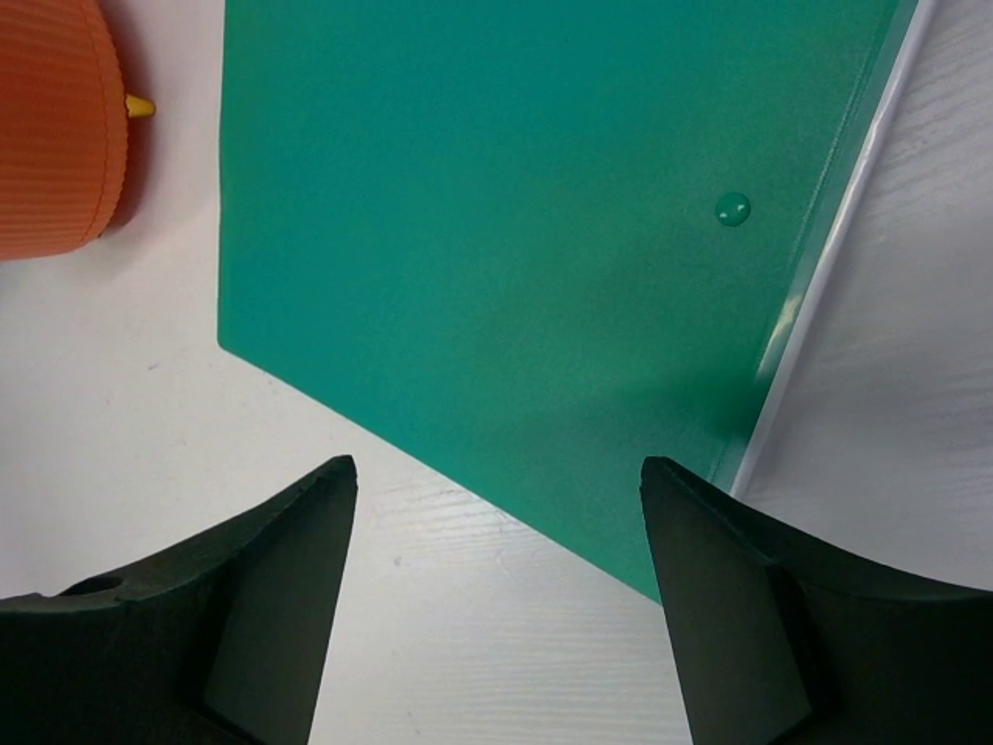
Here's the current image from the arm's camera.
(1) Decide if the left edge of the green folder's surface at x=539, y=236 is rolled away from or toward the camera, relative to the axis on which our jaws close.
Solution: away
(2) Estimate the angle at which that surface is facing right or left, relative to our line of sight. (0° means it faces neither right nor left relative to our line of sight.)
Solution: left by 31°
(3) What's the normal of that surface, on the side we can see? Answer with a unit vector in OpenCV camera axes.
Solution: [-0.57, 0.19, -0.80]
